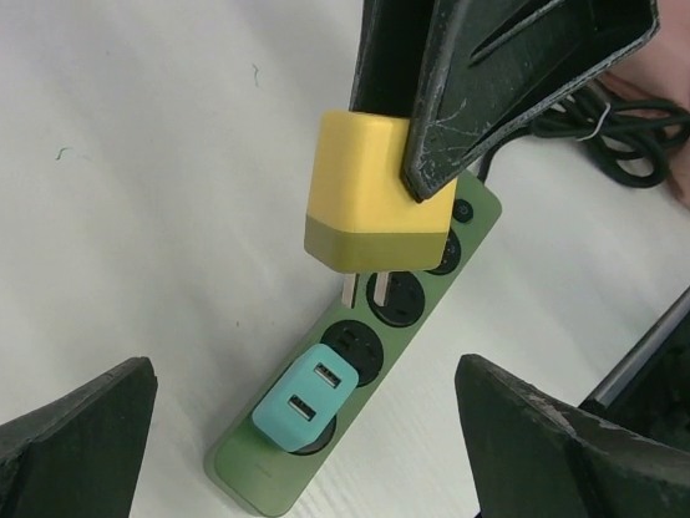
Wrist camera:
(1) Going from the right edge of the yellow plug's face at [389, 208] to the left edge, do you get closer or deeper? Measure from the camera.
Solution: Closer
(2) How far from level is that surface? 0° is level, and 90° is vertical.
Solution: 38°
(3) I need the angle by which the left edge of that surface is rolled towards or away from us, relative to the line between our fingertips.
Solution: 24° towards
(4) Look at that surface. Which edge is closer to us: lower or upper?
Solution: Upper
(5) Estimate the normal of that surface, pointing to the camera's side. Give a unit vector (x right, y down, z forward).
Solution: (0.45, 0.29, -0.84)
